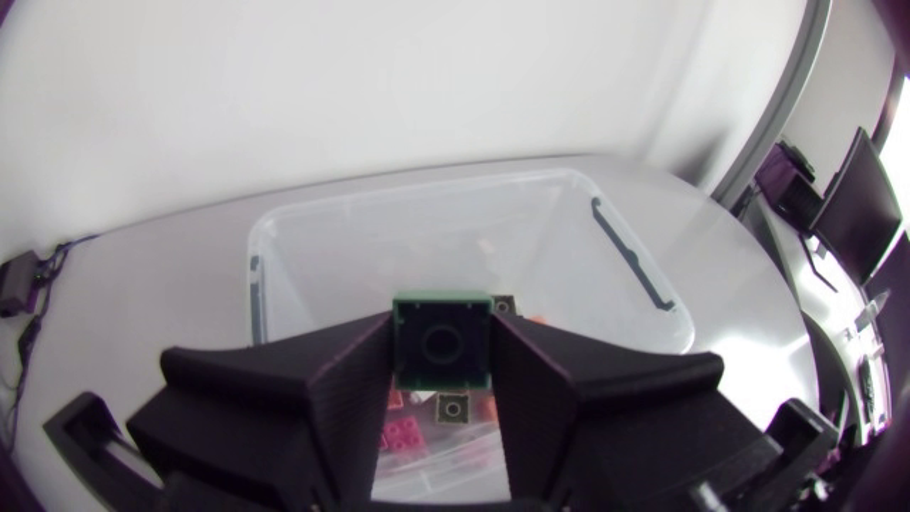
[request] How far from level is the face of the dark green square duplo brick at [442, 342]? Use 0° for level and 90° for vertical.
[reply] 41 deg
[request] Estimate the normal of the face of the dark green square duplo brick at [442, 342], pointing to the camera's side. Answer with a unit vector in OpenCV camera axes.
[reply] [0.02, 0.05, -1.00]
